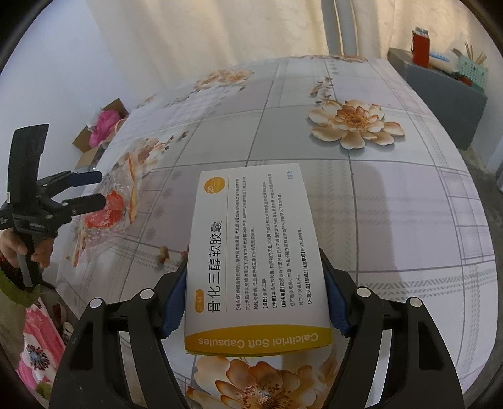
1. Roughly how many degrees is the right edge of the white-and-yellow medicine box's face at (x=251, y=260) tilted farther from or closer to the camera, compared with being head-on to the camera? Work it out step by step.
Normal (right, down, forward): (-0.10, -0.56, -0.82)
Result: 6° closer to the camera.
